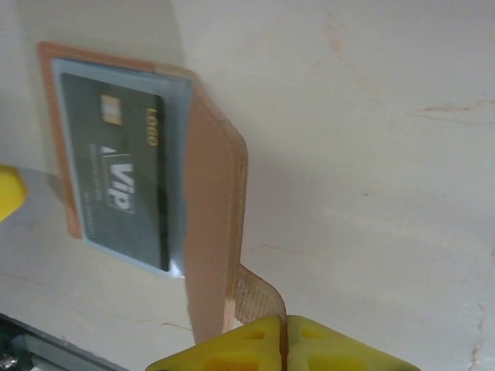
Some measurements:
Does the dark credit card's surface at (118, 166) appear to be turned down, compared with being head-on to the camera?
Yes
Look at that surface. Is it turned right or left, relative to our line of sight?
Left
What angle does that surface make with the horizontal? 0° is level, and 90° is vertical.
1°
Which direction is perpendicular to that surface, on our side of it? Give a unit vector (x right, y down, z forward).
(-0.43, 0.34, -0.84)
